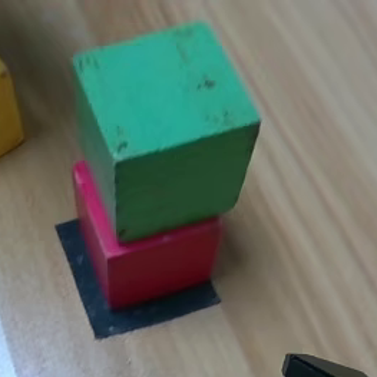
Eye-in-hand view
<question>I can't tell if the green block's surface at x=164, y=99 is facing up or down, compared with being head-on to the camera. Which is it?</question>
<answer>Up</answer>
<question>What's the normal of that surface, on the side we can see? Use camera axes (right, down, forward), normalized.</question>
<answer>x=0.07, y=-0.65, z=-0.76</answer>
